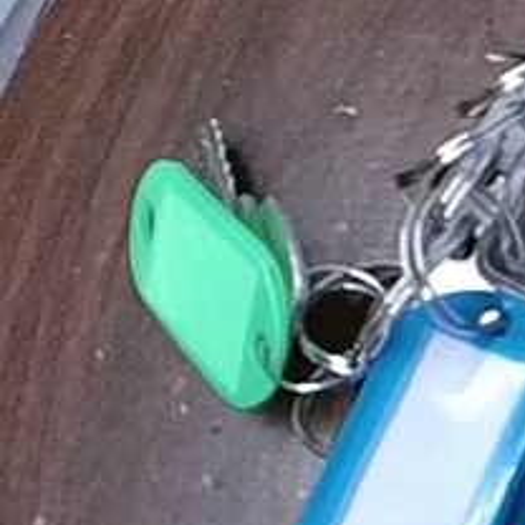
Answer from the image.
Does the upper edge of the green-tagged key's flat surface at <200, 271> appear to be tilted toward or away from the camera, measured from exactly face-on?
Away
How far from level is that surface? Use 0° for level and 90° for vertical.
25 deg
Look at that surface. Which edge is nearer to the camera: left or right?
Right
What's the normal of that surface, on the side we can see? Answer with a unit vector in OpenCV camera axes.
x=-0.77, y=-0.15, z=-0.62
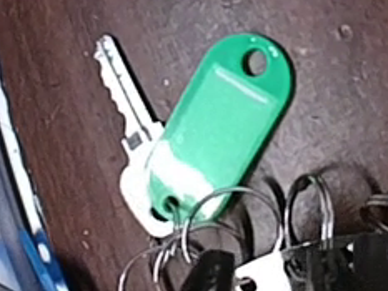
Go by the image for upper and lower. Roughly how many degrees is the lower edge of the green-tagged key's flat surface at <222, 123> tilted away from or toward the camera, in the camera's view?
2 deg away
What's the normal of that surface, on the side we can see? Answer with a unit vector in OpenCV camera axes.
x=-0.43, y=0.07, z=-0.90
